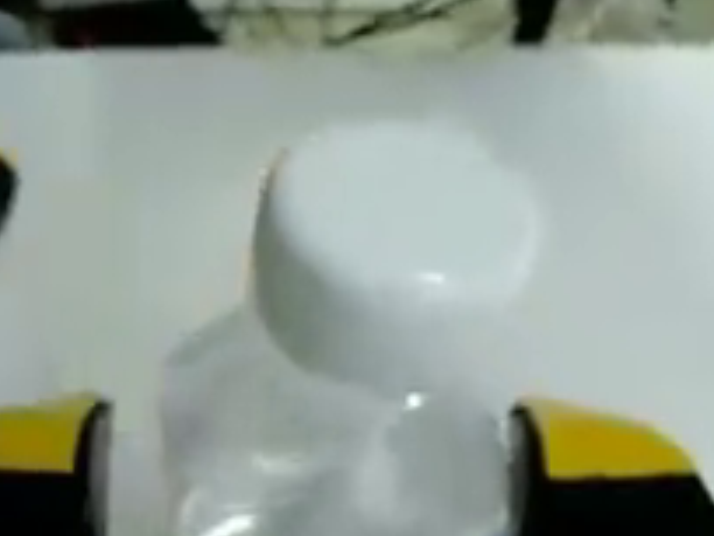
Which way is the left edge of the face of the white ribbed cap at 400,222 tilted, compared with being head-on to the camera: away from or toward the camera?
Toward
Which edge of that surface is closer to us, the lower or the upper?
Lower
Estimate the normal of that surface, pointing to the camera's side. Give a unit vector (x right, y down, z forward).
[0.16, -0.59, -0.79]
